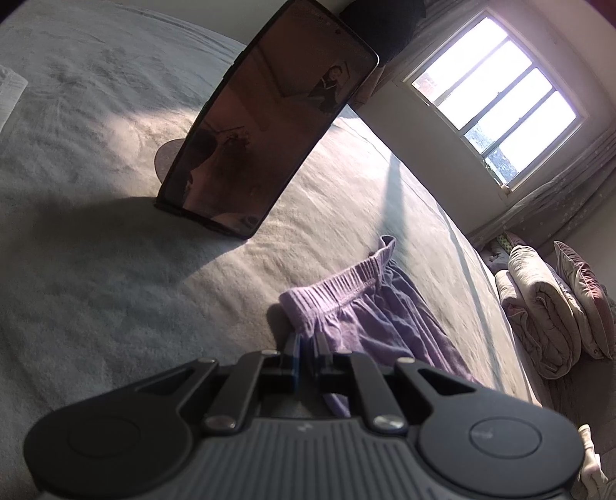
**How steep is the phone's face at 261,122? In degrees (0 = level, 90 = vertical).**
73 degrees.

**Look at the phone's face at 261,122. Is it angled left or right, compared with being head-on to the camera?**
Right.

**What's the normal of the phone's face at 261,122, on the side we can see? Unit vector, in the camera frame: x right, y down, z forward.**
(0.37, 0.53, -0.77)

